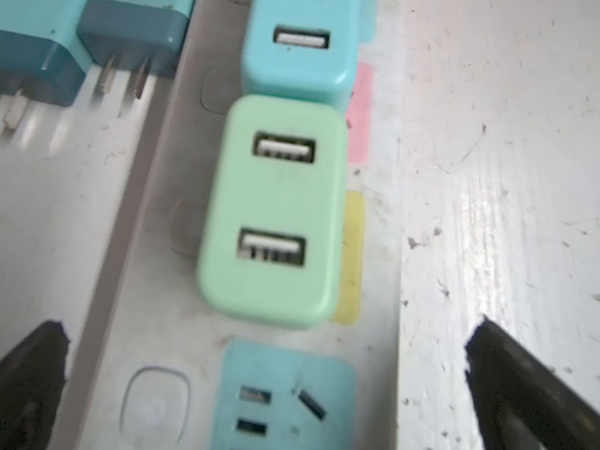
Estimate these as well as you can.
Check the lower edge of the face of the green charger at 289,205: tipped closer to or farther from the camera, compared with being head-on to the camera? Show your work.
Normal (right, down, forward): x=0.12, y=-0.14, z=-0.98
Result: closer to the camera
